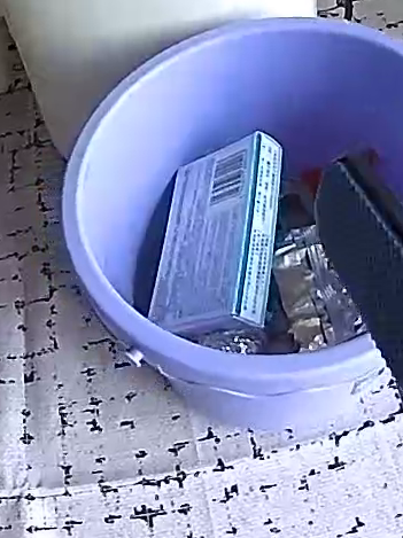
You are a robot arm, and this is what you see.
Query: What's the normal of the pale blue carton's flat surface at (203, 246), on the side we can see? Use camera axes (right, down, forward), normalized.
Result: (-0.68, -0.39, -0.62)
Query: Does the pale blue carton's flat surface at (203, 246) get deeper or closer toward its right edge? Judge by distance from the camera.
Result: Closer
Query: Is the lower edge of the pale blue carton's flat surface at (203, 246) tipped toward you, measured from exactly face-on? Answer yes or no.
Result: Yes
